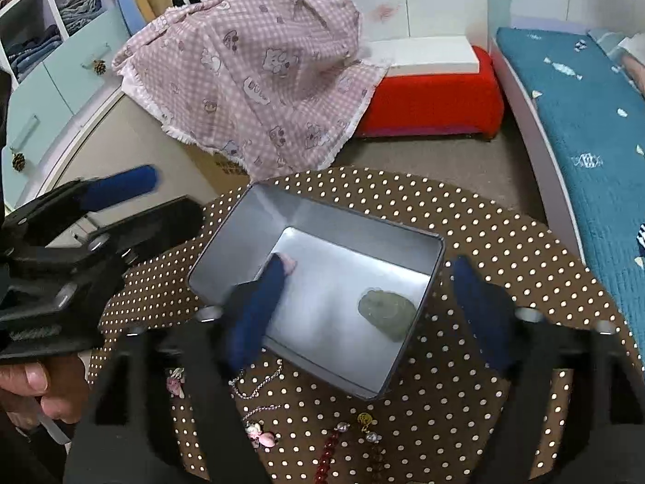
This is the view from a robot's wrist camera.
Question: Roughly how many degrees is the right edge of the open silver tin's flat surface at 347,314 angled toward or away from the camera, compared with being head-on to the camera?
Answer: Toward by 15°

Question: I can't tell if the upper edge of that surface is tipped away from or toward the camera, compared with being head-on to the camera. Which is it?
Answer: Away

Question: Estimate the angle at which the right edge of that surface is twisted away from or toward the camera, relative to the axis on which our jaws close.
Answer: Toward by 11°

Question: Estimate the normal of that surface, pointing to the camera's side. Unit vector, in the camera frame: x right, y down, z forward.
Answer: x=-0.32, y=-0.46, z=-0.83

